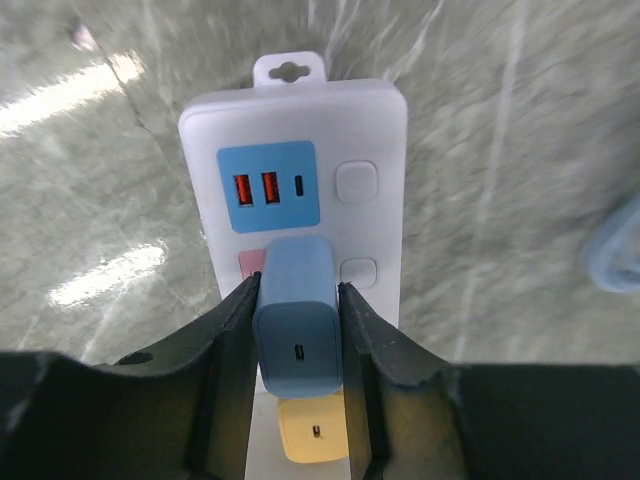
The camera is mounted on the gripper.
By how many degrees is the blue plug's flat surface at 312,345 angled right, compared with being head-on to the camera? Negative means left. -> 2
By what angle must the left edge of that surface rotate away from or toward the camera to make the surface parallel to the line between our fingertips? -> turn it 3° away from the camera
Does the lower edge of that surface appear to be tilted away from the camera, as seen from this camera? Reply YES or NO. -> YES
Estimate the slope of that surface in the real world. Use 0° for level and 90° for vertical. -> 14°
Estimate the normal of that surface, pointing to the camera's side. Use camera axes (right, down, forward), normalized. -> (0.04, 0.41, -0.91)
